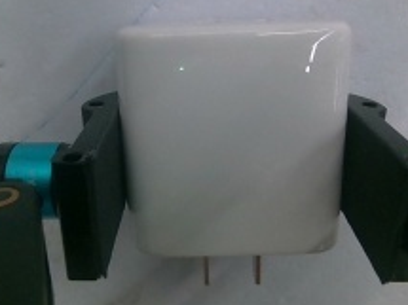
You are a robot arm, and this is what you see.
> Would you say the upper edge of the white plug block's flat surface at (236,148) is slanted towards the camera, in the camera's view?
yes
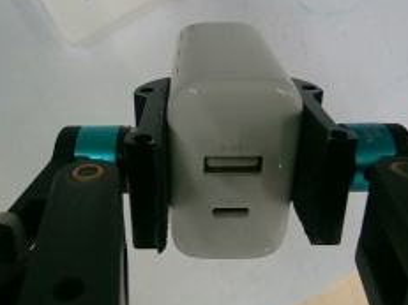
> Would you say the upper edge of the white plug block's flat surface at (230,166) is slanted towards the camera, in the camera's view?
yes
